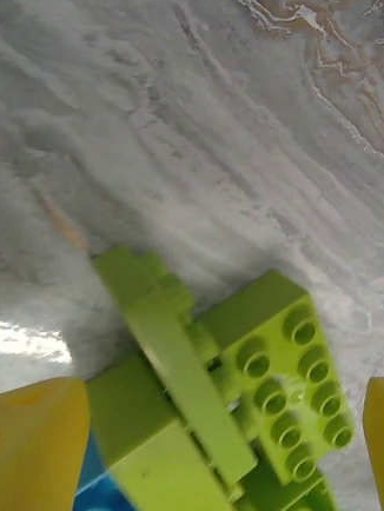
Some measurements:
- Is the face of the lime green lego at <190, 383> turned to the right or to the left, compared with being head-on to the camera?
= to the right
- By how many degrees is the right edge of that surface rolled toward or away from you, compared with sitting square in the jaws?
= away from me by 30°
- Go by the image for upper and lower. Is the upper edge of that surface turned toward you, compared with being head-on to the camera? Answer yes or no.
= yes
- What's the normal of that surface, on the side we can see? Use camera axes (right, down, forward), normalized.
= x=0.44, y=0.31, z=-0.84
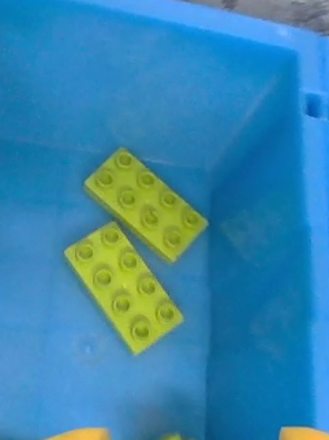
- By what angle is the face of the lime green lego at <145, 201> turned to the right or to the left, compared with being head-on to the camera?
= to the right by 11°
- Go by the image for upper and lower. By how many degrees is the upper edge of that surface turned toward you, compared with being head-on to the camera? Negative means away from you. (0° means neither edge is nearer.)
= -20
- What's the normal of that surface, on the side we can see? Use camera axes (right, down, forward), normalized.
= x=0.22, y=-0.30, z=-0.93
